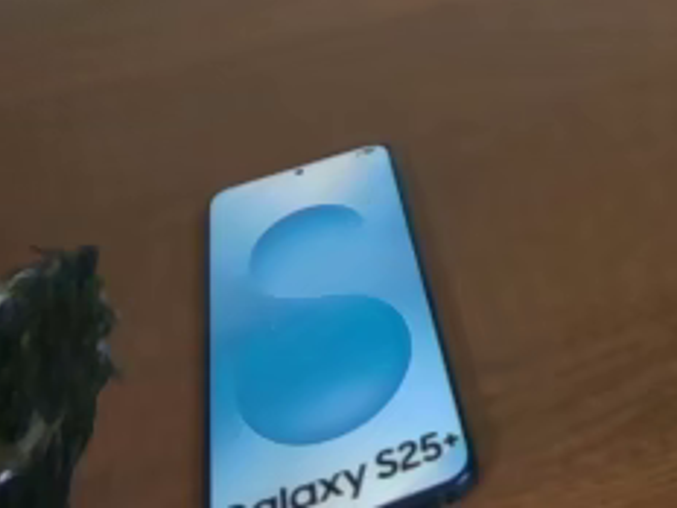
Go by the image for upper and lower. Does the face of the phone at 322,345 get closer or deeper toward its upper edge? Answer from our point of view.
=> deeper
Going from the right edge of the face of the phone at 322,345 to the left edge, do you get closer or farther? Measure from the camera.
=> farther
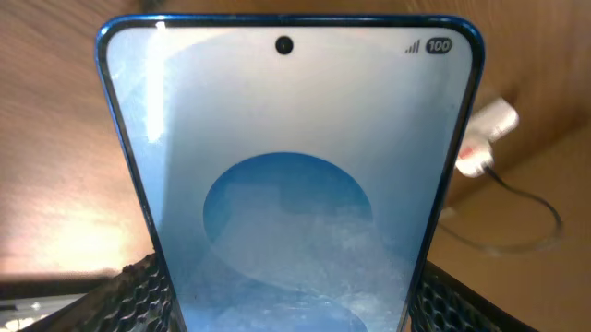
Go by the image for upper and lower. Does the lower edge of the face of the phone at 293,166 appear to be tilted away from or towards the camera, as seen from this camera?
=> away from the camera
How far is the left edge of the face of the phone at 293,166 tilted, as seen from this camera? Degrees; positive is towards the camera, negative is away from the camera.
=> -4
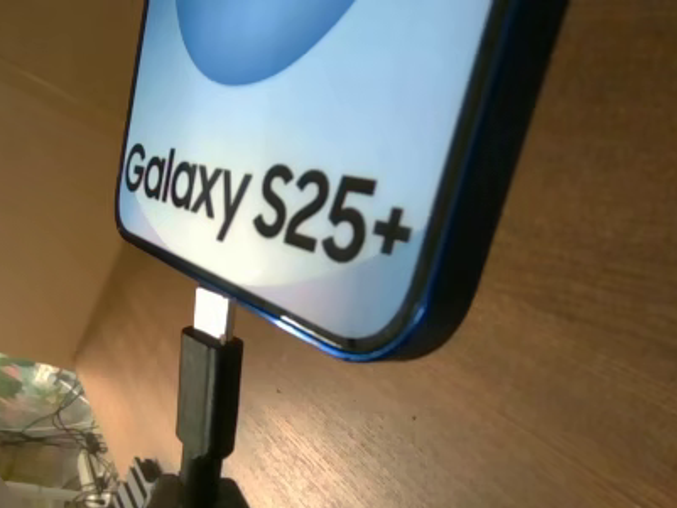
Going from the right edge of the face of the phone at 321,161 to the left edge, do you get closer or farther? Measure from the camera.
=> farther
